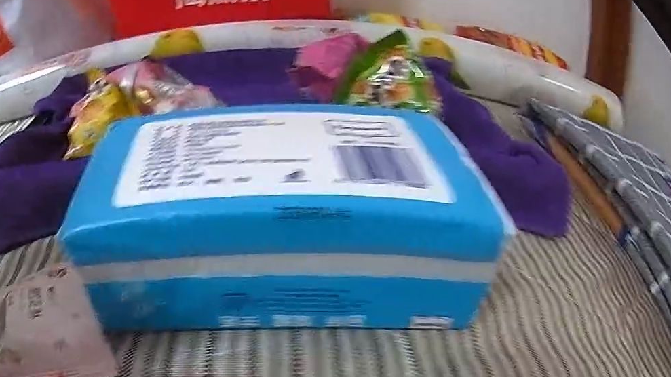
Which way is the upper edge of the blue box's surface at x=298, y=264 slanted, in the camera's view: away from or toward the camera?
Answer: Toward the camera
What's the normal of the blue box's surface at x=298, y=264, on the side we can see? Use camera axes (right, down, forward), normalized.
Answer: (0.17, 0.50, -0.85)
